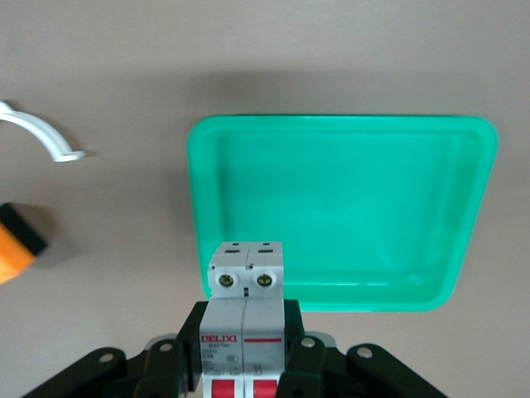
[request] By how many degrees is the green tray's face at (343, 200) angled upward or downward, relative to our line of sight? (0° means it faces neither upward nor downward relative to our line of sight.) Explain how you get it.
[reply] Normal (right, down, forward): (-0.03, 0.42, -0.90)
Result: 26° downward
